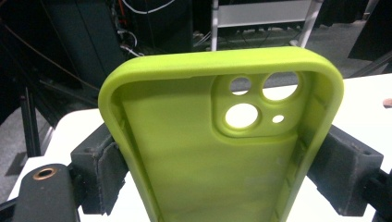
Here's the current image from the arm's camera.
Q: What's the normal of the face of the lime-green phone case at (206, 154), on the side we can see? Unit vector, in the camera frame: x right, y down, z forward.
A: [0.03, 0.54, -0.84]
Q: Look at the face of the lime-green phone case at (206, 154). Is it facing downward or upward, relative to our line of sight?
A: downward
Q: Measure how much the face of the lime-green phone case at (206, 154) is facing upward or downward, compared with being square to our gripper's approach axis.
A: 15 degrees downward
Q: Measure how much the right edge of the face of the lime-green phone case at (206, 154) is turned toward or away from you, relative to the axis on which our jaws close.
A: 2 degrees away from me
